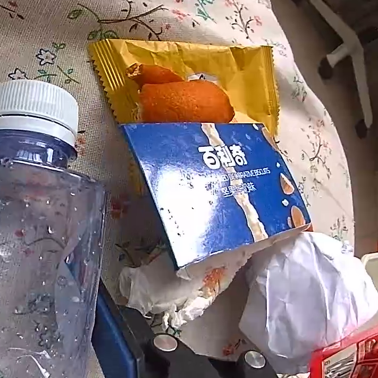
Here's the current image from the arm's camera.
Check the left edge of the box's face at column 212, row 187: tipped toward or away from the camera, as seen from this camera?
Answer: toward
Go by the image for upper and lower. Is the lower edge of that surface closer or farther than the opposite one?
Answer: closer
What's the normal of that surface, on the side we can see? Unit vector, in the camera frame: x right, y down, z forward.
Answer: x=0.53, y=-0.46, z=-0.72
